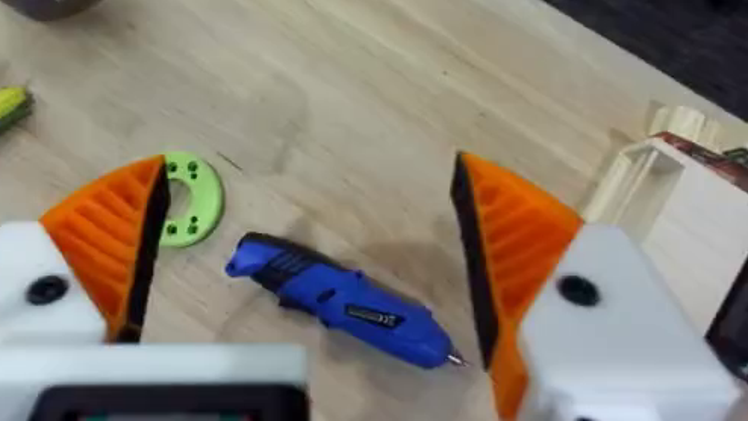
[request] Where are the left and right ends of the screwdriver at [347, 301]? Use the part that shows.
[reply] [237, 244] and [467, 362]
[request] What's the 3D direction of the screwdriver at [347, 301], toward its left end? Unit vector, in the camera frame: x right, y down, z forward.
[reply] (-0.90, -0.43, -0.02)
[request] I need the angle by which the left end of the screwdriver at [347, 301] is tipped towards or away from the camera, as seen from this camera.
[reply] 3° towards
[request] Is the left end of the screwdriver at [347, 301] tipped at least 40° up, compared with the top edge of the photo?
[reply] No
